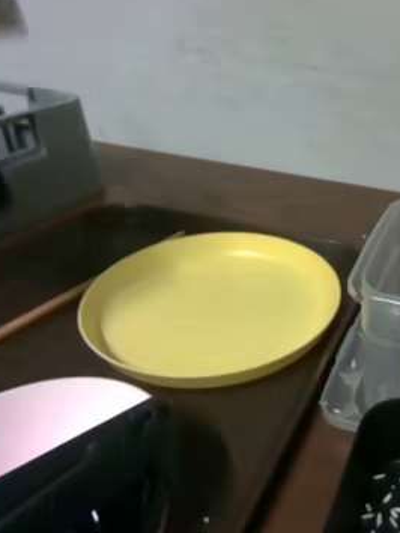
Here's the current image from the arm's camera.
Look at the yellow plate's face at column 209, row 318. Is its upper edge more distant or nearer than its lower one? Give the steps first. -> Normal (right, down, forward): x=-0.12, y=-0.84, z=-0.52
Result: more distant
